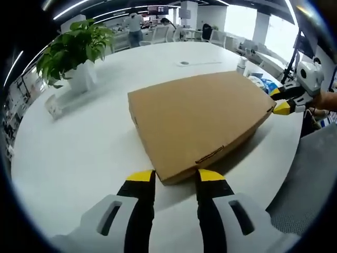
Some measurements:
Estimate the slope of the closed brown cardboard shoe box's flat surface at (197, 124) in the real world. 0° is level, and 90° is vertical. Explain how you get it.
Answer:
Normal (right, down, forward): x=-0.02, y=-0.59, z=-0.81
Up: x=-0.02, y=-0.59, z=-0.80
Result: 0 degrees
